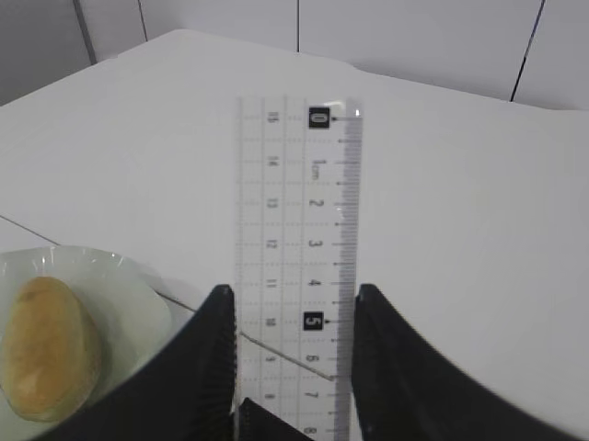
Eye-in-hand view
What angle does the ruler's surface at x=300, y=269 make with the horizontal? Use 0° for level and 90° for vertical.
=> 61 deg.
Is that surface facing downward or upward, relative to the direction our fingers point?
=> Upward.
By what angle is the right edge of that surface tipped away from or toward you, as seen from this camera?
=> Toward me by 2 deg.
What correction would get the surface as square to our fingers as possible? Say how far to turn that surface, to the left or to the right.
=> Turn it to the right by 4 deg.
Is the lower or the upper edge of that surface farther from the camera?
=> The lower edge.
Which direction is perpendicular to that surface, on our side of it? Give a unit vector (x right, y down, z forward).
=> x=-0.05, y=0.22, z=-0.97
